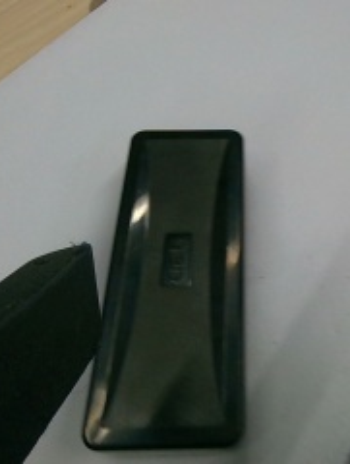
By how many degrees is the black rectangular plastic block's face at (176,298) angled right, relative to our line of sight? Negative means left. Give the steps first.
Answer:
Normal (right, down, forward): (-0.14, -0.43, -0.89)
Result: -8
